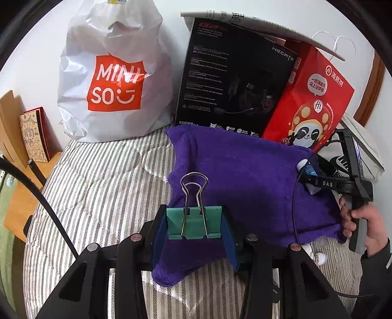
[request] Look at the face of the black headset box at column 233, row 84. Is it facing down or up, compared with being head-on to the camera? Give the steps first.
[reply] Normal (right, down, forward): x=0.06, y=0.70, z=-0.71
Result: Down.
